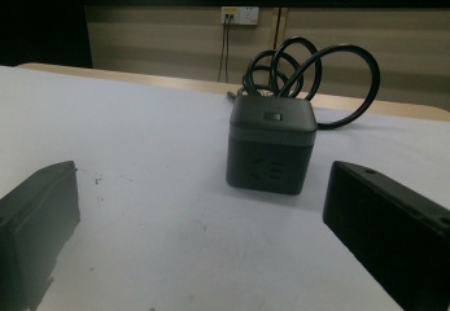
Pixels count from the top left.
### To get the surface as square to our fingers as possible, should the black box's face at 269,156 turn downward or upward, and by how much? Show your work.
Normal (right, down, forward): [-0.12, 0.53, -0.84]
Fingers: [-0.17, -0.31, 0.94]
Result: Turn it 15 deg up.

